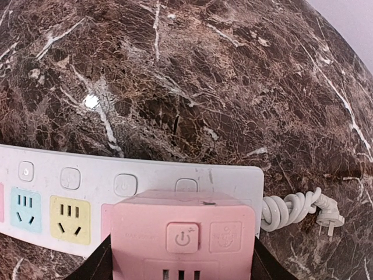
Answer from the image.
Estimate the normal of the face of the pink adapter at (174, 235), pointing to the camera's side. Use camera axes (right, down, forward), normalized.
[0.08, -0.15, -0.99]
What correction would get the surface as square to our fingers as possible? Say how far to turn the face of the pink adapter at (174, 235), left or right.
turn it left by 4 deg
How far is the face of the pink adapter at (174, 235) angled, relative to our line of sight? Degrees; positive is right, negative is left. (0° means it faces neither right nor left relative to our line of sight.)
1
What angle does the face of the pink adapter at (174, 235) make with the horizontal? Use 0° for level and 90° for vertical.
4 deg
